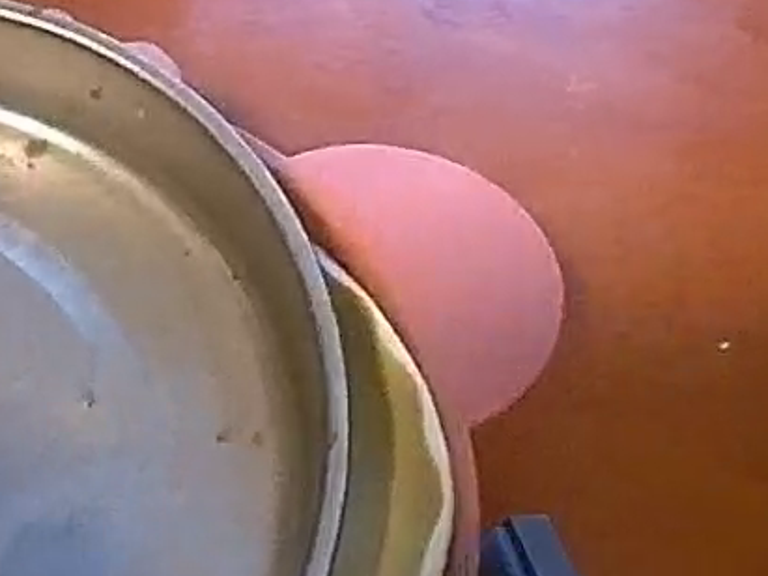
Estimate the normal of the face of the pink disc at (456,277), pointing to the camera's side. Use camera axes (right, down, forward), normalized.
x=0.02, y=-0.53, z=-0.85

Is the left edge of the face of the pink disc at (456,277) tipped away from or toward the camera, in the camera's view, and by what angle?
5° toward

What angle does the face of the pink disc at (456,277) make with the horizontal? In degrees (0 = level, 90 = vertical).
1°

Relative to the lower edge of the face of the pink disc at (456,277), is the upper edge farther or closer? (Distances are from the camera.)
farther

